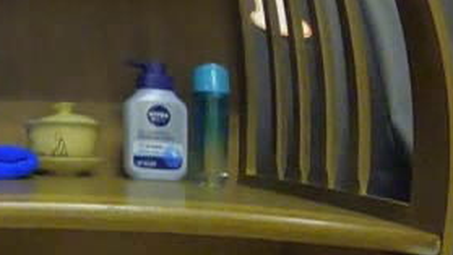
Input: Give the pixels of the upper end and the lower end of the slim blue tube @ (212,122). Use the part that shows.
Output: (210,62) and (210,182)
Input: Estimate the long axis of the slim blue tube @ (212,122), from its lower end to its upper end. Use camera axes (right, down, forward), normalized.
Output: x=0.05, y=-1.00, z=0.03
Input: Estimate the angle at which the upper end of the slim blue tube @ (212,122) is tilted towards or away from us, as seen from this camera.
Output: 2 degrees away
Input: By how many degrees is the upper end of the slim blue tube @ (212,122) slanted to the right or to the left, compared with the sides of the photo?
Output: 0 degrees
